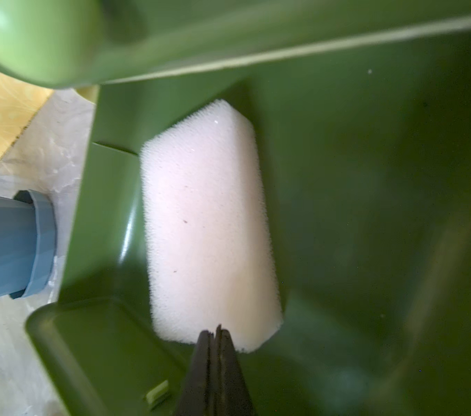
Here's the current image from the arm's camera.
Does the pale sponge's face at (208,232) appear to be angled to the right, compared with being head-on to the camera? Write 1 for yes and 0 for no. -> 0
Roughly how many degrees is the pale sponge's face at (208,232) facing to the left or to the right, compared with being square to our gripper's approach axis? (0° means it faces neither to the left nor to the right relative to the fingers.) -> left by 36 degrees
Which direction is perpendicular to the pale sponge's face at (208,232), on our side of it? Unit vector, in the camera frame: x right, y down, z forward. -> (-0.44, -0.05, -0.90)
